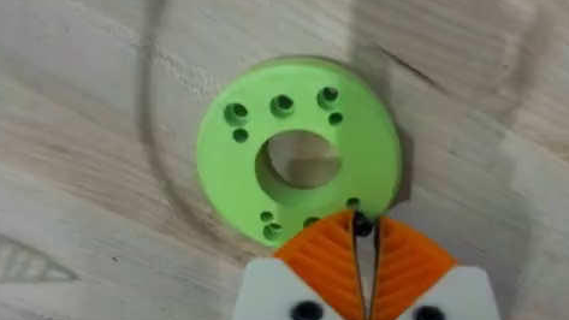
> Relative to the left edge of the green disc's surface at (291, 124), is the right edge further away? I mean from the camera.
no
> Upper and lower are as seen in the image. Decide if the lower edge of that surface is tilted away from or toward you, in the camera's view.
away
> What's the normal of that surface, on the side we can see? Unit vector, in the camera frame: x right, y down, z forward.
[-0.15, 0.41, -0.90]
